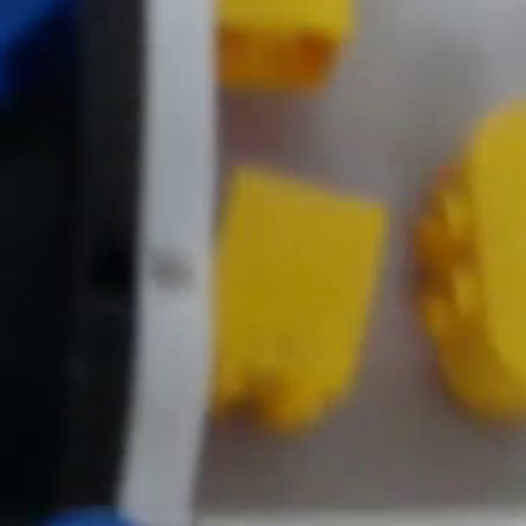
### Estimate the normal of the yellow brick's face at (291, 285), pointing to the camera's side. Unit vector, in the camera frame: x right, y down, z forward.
[0.23, -0.26, -0.94]

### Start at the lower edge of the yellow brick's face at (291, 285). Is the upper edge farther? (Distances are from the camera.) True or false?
True

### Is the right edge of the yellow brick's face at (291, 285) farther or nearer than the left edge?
Farther

